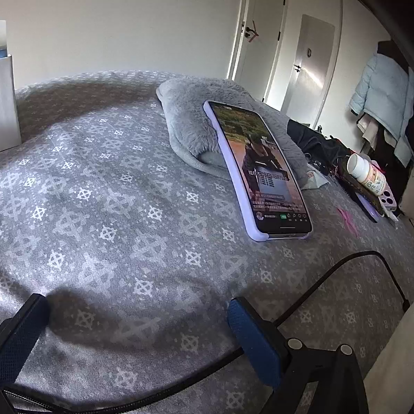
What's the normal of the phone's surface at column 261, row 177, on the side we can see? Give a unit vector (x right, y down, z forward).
(0.39, -0.49, -0.78)
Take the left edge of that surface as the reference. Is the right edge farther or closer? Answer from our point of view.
Farther
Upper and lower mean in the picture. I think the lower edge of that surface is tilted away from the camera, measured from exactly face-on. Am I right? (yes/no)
No
